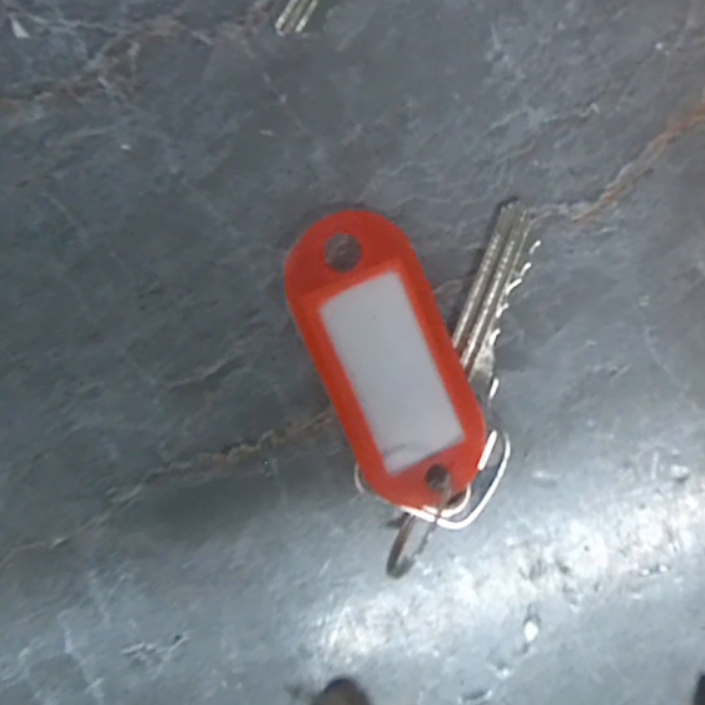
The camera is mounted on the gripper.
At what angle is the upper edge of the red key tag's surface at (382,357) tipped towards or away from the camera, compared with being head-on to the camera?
10 degrees towards
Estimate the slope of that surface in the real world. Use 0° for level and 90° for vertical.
4 degrees
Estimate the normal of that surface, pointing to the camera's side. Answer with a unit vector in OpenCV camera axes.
(-0.02, 0.16, -0.99)
